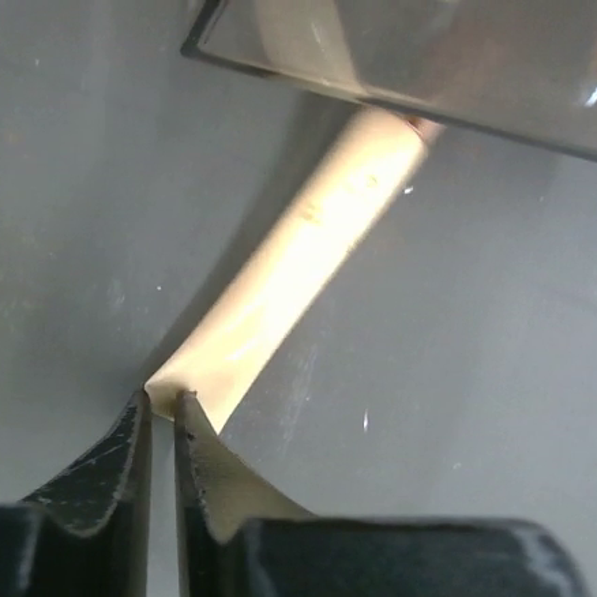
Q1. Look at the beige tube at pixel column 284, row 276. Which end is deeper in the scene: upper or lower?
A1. upper

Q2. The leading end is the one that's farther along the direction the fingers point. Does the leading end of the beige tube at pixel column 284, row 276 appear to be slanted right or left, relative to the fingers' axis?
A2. right

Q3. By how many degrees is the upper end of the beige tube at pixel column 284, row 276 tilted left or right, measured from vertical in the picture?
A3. right by 37 degrees

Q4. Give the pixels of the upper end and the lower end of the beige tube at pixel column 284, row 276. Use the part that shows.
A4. column 412, row 108 and column 170, row 423

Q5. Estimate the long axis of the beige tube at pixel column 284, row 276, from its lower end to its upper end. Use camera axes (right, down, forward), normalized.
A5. (0.59, -0.79, 0.18)

